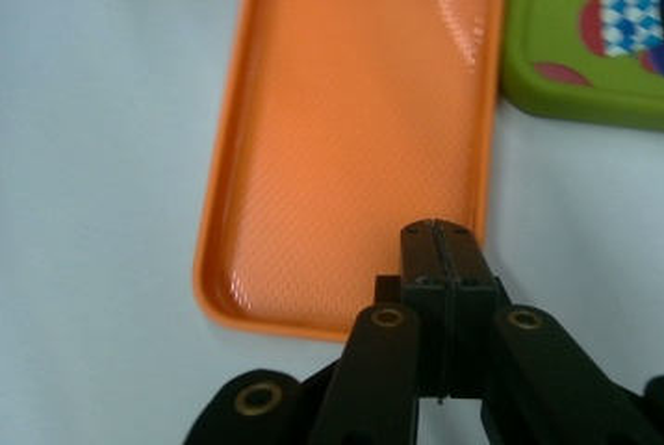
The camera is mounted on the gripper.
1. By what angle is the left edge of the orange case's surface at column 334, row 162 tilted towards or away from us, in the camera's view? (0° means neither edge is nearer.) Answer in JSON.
{"direction": "away", "degrees": 10}
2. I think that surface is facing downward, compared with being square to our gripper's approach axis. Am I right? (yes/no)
No
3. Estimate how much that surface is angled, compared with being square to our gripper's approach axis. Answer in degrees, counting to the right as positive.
-2
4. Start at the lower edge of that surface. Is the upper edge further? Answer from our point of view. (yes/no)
Yes
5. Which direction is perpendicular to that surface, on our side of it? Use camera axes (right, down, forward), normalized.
[-0.17, -0.14, -0.97]
